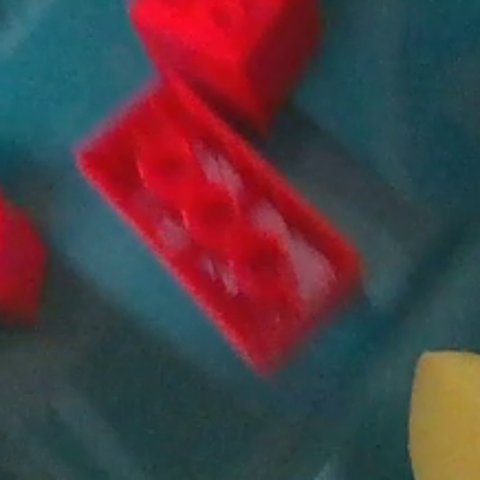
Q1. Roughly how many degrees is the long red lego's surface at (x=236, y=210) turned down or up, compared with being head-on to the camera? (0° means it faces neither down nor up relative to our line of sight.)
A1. 16 deg up

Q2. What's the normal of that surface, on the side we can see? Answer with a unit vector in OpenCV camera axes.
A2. (-0.13, -0.24, -0.96)

